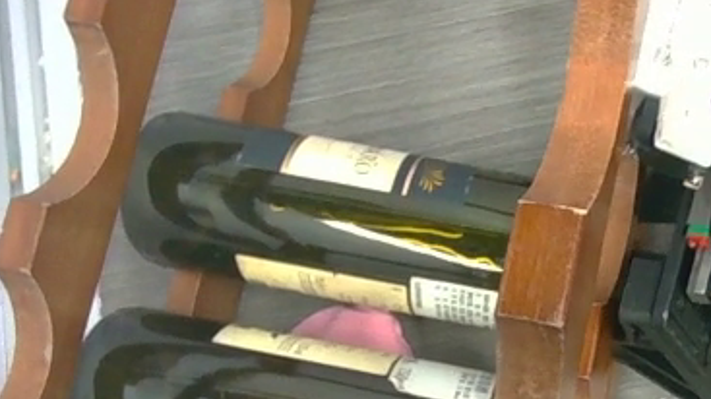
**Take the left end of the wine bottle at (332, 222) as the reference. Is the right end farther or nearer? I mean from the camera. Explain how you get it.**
Ends: right (508, 269); left (130, 169)
Axis, left to right (right, down, forward): x=0.91, y=0.22, z=-0.35
Result: Nearer.

